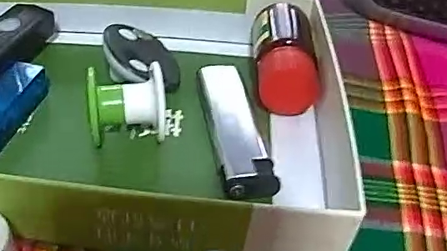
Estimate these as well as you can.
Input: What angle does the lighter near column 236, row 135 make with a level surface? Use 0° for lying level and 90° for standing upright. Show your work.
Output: Ends: upper column 213, row 64; lower column 257, row 206
Axis, lower to upper (right, down, forward): [-0.20, -0.66, 0.72]
Up: [0.09, -0.75, -0.66]
Result: 0 deg
